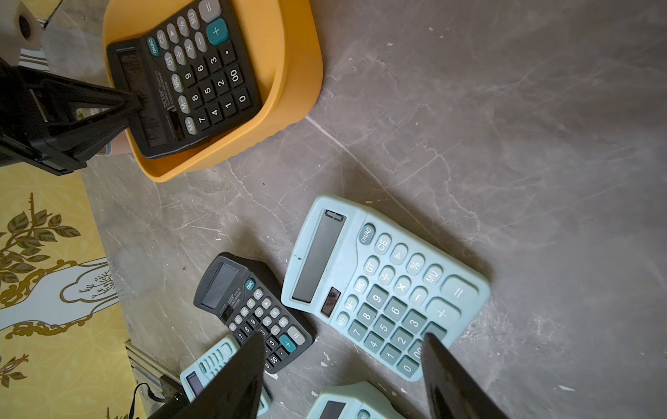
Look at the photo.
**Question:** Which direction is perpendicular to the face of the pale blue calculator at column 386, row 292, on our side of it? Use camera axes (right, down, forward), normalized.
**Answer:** (-0.39, 0.27, -0.88)

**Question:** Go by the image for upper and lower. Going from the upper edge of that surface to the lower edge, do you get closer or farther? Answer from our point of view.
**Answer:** farther

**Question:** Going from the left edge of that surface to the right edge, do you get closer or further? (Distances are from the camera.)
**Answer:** closer

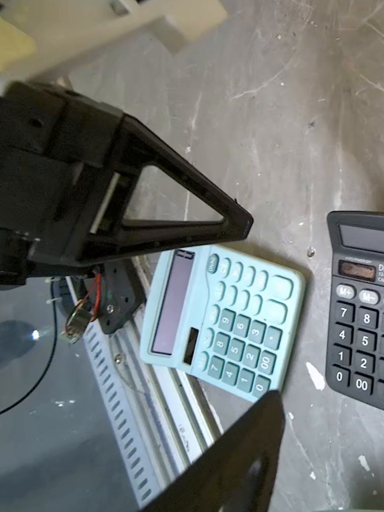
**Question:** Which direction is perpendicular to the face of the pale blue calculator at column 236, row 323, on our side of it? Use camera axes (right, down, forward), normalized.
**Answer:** (-0.72, 0.01, -0.69)

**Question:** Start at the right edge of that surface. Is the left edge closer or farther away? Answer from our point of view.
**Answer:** farther away

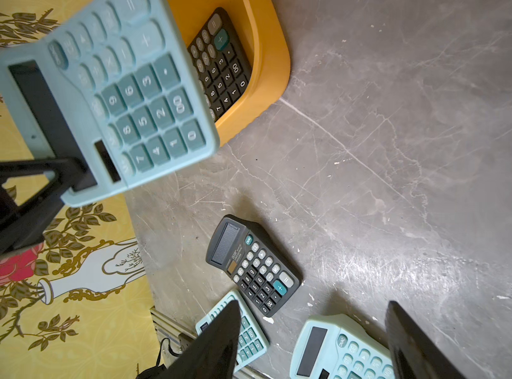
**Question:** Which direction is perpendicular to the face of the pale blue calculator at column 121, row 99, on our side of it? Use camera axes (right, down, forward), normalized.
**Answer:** (-0.45, 0.32, -0.83)

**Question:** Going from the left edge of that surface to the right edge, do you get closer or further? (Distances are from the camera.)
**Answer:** closer

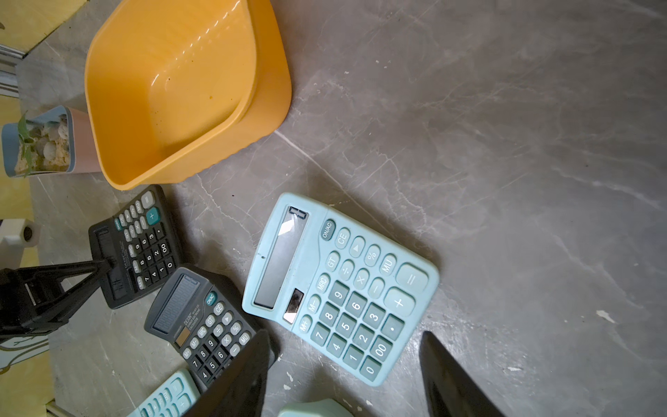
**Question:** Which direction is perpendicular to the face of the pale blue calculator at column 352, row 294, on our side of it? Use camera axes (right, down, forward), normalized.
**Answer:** (-0.31, 0.10, -0.95)

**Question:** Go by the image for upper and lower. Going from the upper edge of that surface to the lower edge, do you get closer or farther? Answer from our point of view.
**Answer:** farther

